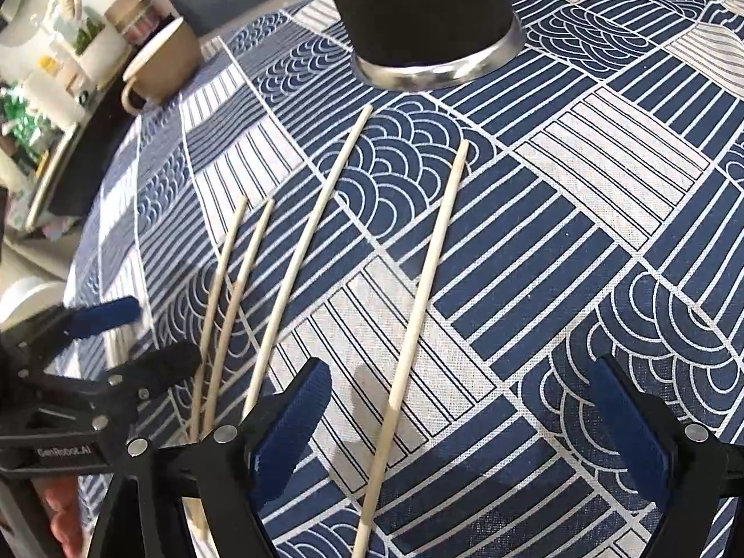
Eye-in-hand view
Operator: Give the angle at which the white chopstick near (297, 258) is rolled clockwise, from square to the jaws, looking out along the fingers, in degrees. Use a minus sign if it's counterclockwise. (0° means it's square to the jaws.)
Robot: 18
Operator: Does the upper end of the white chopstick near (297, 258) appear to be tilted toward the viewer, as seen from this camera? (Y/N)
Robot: N
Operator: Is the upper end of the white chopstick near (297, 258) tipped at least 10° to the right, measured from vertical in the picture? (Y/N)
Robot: Y
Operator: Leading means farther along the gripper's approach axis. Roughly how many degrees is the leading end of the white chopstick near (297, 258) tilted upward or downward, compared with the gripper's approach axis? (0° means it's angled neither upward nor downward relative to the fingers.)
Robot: Upward by 57°.
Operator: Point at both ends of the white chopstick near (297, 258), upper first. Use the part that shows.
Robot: (370, 105) and (247, 419)
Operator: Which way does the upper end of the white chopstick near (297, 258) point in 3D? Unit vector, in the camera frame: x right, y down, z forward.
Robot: (0.32, -0.92, 0.21)
